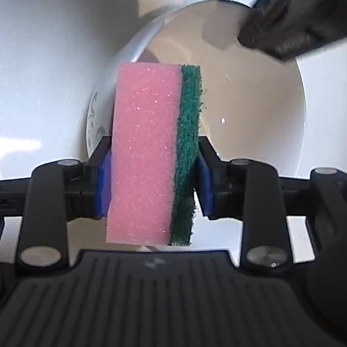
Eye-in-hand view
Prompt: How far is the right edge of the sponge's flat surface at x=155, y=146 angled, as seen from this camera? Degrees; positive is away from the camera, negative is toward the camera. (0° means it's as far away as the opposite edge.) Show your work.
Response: Normal (right, down, forward): (0.01, 0.07, -1.00)
Result: -2

